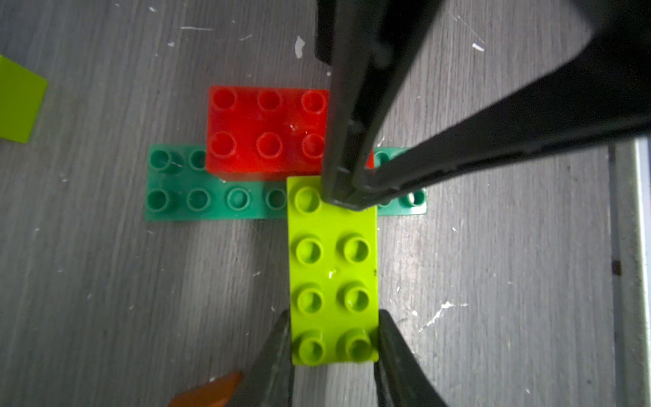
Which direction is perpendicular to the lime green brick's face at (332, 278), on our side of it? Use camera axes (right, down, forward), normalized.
(0.04, -0.04, -1.00)
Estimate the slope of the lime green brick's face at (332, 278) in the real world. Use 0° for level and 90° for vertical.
4 degrees
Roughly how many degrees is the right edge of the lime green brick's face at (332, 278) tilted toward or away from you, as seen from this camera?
away from me by 4 degrees
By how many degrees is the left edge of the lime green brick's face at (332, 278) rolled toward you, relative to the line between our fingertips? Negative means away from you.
4
